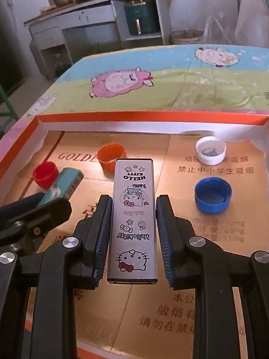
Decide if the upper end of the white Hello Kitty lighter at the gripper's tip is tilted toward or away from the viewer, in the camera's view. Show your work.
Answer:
Ends: upper (136, 158); lower (130, 284)
Axis, lower to upper (right, down, forward): [0.04, -0.85, 0.52]
Result: Away.
